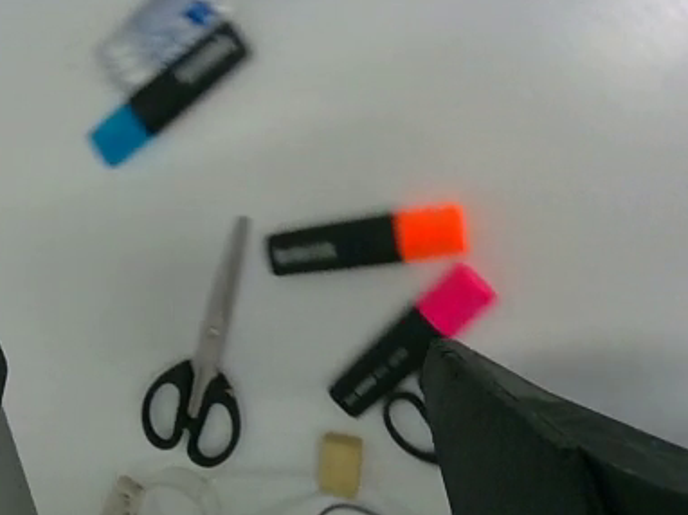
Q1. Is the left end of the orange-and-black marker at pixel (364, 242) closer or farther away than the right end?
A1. Farther away

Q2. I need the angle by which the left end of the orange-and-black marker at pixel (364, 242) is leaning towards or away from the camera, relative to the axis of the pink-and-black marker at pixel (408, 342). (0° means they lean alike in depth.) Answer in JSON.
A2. {"direction": "towards", "degrees": 2}

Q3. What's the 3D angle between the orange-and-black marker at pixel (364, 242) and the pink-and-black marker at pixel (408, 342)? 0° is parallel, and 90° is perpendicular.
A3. 37 deg

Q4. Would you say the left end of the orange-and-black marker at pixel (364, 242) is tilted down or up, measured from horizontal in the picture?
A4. Down

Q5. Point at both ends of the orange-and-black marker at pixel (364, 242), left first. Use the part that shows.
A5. (268, 256) and (464, 228)

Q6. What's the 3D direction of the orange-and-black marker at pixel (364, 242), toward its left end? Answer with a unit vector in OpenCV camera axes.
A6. (-0.95, 0.13, 0.28)

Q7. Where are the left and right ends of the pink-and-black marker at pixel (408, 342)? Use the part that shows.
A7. (339, 406) and (479, 276)

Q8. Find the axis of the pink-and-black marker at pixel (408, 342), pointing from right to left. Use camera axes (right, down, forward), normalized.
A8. (-0.65, 0.69, 0.32)

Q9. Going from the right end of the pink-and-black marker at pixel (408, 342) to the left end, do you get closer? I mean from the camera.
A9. No

